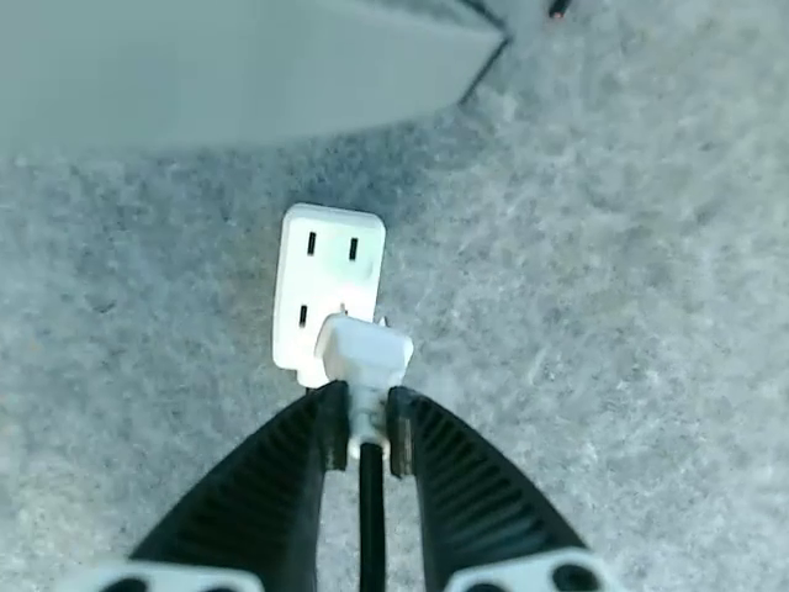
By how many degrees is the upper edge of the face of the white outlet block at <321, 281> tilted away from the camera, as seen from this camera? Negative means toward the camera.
-10
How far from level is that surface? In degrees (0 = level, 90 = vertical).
0°.
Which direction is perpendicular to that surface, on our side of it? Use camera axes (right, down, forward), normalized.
[0.14, 0.20, -0.97]
